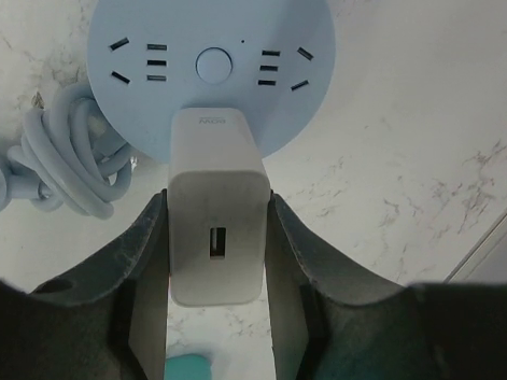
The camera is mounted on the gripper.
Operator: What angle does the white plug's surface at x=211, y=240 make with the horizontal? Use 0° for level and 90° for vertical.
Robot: 14°
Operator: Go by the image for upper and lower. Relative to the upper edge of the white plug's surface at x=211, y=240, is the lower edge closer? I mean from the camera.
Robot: no
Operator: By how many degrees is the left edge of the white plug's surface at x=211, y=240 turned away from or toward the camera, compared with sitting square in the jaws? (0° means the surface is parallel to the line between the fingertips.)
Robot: toward the camera by 5°
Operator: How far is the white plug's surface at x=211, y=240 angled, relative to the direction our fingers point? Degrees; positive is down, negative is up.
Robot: -33
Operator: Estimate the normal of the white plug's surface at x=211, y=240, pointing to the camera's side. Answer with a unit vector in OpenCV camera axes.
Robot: (0.16, 0.37, -0.92)
